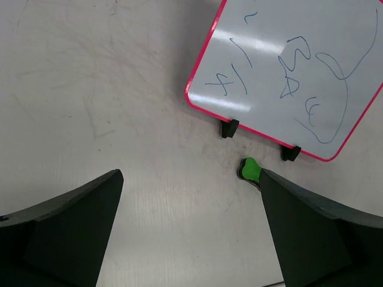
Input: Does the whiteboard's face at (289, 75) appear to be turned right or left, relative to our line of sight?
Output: right
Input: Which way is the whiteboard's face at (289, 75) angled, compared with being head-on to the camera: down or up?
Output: down
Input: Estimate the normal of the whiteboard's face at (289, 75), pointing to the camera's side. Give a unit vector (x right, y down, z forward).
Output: [0.20, 0.38, -0.90]
